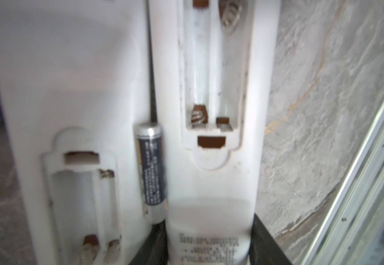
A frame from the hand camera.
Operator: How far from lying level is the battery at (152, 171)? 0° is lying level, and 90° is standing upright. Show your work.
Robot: Ends: upper (148, 123); lower (156, 223)
Axis, lower to upper (right, down, forward): (-0.01, -0.97, -0.25)
Up: (0.16, 0.23, -0.96)
Result: 1 deg
